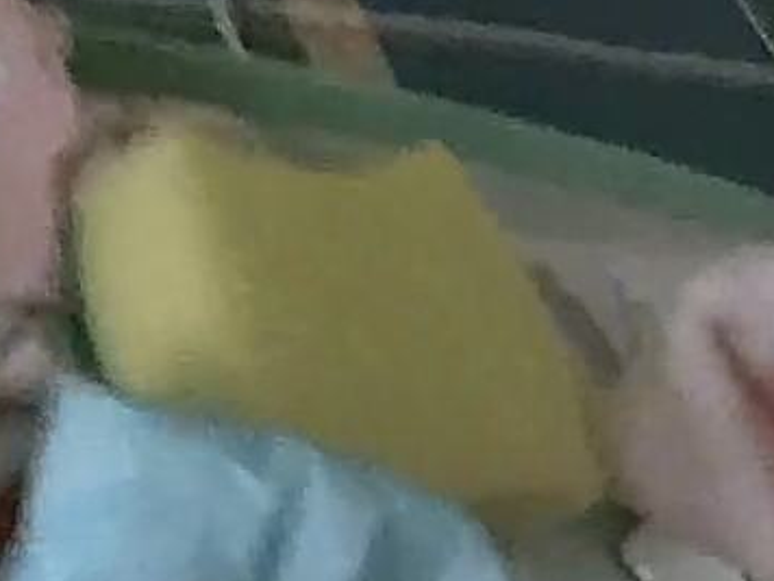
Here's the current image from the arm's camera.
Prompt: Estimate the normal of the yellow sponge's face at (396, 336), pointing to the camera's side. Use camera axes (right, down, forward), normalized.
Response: (0.75, -0.44, -0.50)

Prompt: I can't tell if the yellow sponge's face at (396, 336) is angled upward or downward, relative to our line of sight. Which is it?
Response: Upward.

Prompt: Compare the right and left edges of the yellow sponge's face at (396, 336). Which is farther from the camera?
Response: The right edge.

